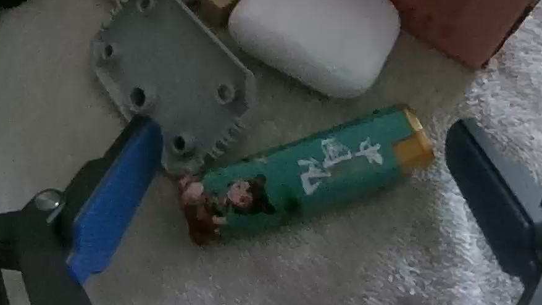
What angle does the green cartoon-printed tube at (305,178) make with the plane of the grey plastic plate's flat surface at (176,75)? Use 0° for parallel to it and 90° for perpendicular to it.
3°.
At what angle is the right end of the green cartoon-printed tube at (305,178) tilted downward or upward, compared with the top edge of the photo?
Upward by 20°.
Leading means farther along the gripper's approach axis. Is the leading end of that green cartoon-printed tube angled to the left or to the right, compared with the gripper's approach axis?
To the right.
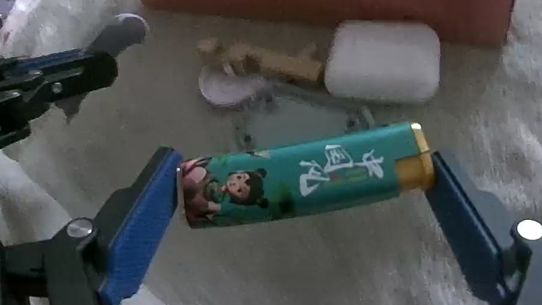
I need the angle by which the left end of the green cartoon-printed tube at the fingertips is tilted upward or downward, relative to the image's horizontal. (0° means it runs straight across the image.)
Downward by 10°.
